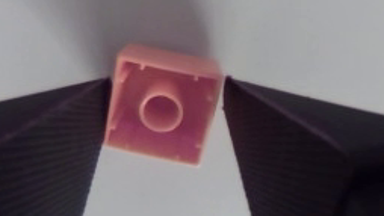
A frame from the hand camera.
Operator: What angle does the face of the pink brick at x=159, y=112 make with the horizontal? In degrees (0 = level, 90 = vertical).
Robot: 1°
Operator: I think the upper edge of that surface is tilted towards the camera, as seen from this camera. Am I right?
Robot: Yes
